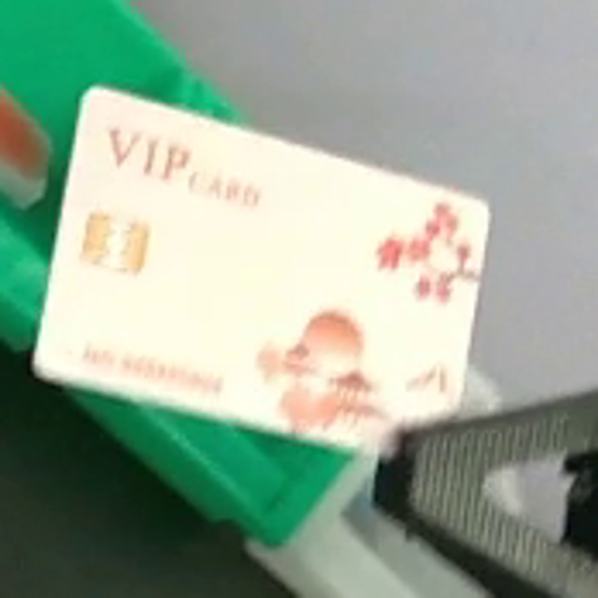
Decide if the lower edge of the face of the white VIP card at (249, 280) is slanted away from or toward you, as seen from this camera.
toward me
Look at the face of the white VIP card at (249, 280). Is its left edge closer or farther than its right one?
closer
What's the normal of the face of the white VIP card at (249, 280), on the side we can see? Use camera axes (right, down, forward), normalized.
[0.43, -0.20, -0.88]
